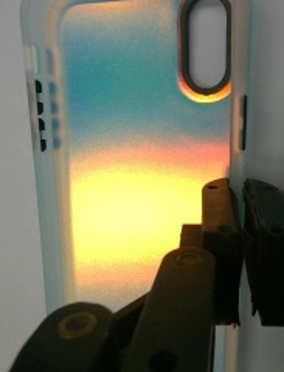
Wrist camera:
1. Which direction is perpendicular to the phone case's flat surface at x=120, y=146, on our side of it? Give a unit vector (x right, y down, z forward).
x=-0.45, y=0.21, z=-0.87
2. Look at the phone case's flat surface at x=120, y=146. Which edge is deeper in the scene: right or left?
the left edge
